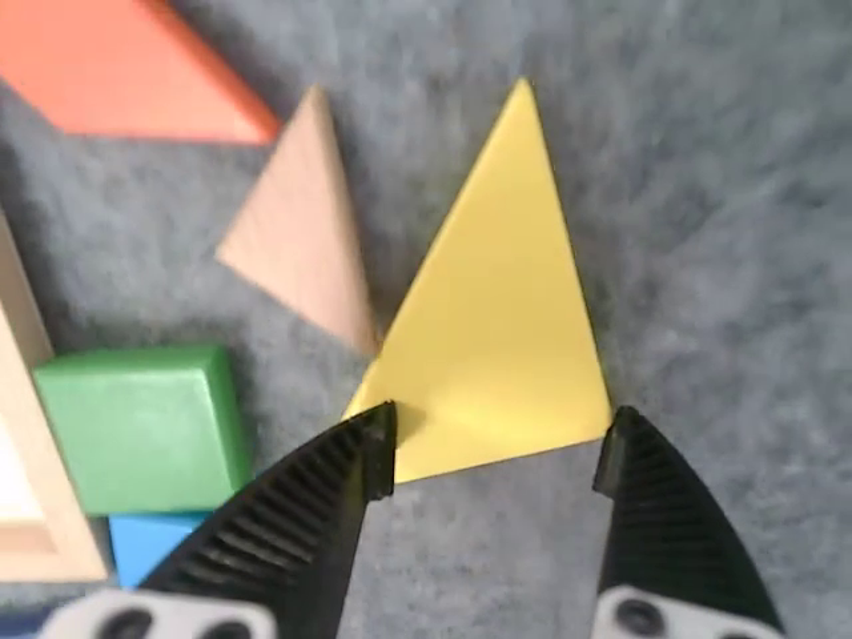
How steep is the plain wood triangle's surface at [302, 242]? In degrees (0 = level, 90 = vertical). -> 1 degree.
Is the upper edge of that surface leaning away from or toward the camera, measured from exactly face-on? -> Toward.
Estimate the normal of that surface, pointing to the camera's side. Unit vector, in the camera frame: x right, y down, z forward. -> (-0.06, 0.46, -0.89)
